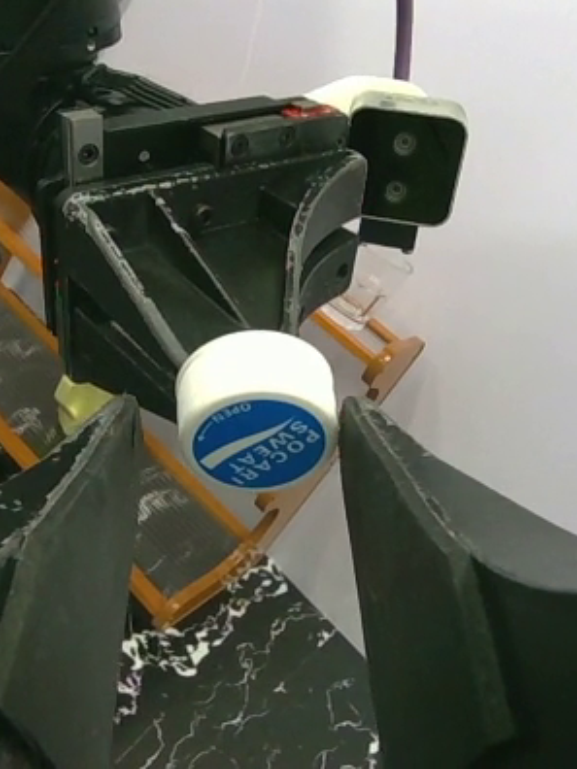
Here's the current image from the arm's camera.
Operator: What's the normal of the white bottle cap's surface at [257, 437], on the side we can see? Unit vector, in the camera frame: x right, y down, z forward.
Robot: (0.05, 0.68, -0.73)
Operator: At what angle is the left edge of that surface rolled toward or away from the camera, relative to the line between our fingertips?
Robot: 0 degrees
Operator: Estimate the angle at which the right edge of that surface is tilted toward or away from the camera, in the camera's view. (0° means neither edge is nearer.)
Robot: Away by 2 degrees
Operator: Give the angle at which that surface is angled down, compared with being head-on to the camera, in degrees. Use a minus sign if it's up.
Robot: 47
